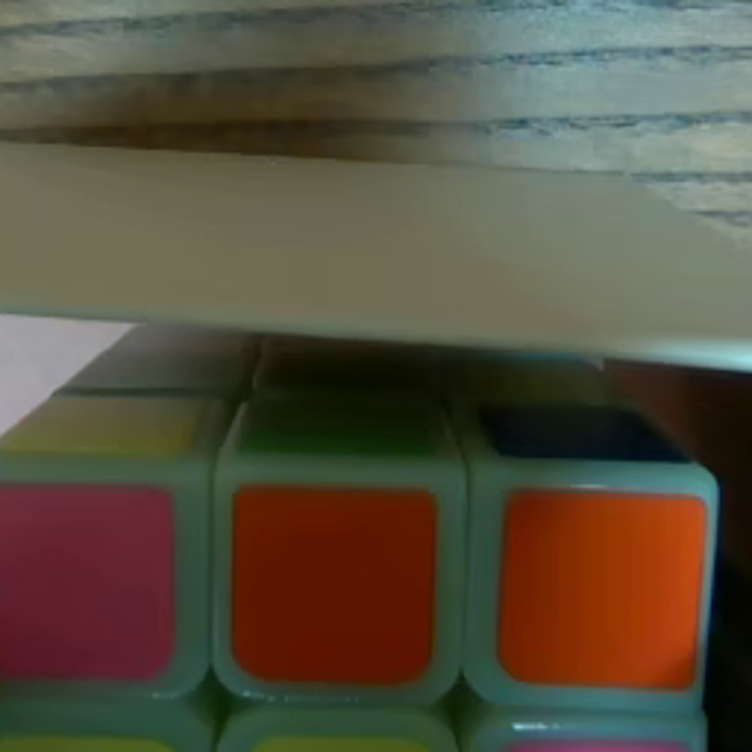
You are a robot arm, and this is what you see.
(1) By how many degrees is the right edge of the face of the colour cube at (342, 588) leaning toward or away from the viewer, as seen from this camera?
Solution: 1 deg away from the viewer
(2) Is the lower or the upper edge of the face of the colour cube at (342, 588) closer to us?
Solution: the upper edge
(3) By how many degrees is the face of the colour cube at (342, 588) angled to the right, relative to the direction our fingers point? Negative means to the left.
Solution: 0
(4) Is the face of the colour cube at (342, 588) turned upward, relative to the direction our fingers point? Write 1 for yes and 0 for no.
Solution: 1
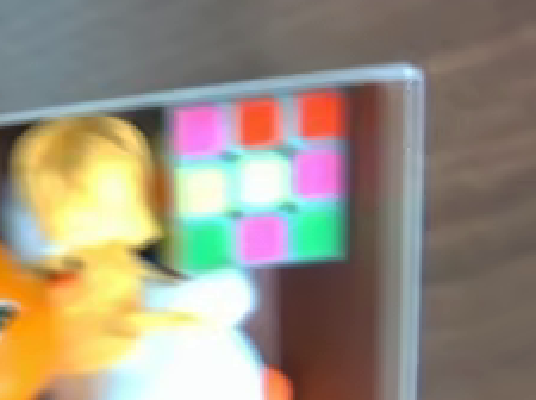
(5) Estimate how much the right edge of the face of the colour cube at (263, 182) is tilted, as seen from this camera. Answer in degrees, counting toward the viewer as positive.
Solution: -21
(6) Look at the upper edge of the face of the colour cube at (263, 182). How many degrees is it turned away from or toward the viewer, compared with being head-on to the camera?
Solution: 4 deg toward the viewer
